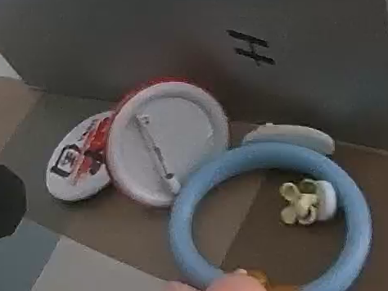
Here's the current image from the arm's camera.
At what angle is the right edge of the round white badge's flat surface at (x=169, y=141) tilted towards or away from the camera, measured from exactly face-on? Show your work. Normal (right, down, forward): (0.17, 0.16, -0.97)
Result: 7° away
